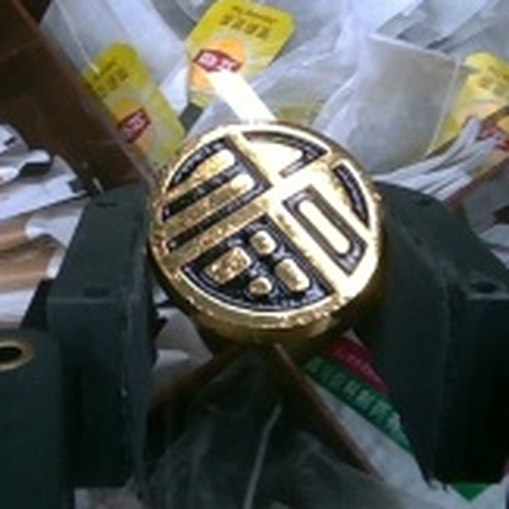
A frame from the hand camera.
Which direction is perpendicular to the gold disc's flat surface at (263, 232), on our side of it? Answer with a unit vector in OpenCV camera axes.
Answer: x=-0.04, y=-0.49, z=-0.87
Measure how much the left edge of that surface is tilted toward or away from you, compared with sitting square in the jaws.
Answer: Away by 6°.
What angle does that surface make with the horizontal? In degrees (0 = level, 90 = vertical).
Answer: 5°.
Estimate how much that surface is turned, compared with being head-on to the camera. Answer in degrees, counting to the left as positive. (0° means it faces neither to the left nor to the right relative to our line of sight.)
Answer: 2
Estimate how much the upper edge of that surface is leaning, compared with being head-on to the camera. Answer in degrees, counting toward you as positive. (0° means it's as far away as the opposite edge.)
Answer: -31
